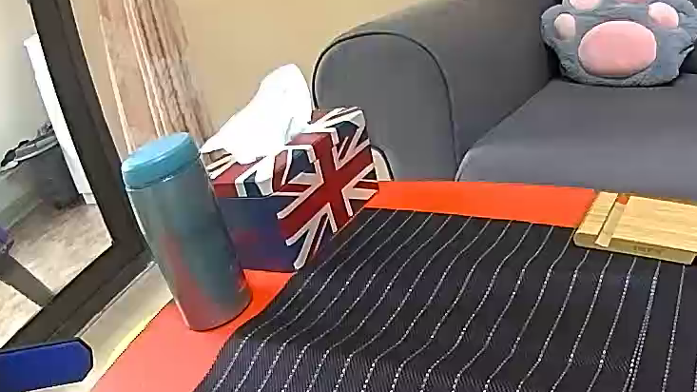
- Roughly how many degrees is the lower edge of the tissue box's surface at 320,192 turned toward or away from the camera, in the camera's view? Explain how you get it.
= Normal (right, down, forward): x=0.83, y=0.04, z=-0.55
Result: Away from the camera by 3 deg
